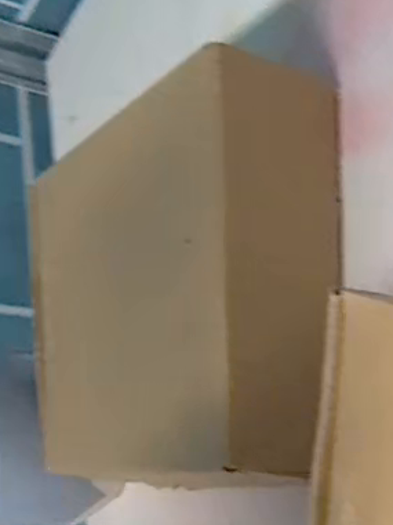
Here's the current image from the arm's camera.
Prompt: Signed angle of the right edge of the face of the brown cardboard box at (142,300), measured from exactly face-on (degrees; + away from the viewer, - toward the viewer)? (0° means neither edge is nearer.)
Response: -73

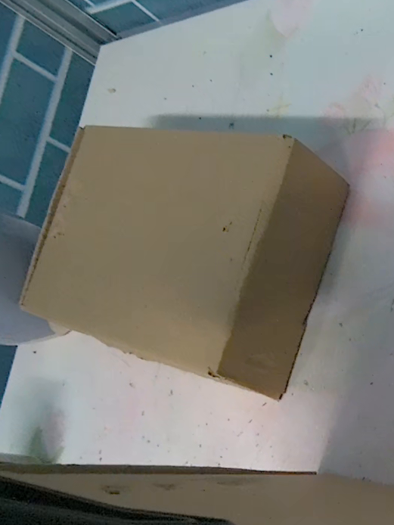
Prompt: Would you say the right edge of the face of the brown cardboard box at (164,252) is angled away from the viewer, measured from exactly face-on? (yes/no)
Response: no

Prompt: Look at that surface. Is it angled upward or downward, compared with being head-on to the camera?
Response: up

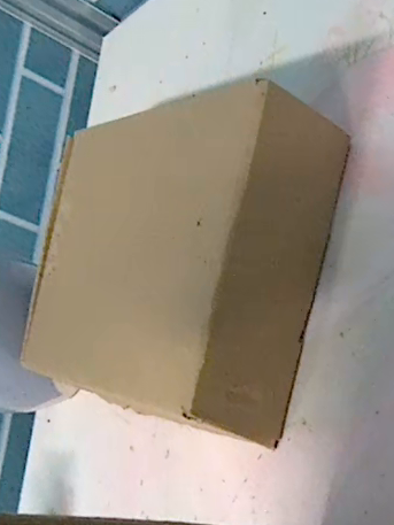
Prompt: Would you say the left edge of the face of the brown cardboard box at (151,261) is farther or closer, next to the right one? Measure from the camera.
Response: farther

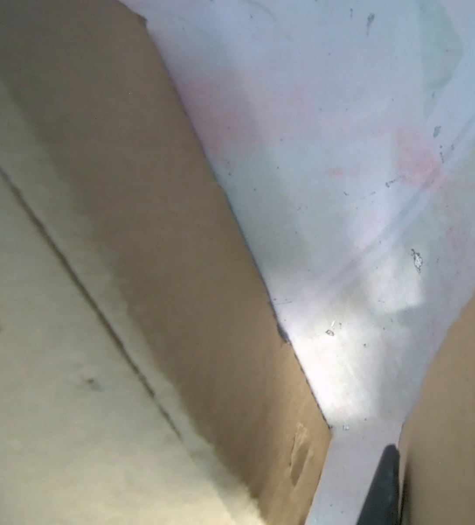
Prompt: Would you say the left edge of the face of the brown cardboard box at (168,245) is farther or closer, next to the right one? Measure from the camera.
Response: closer

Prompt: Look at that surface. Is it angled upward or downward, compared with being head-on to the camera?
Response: up

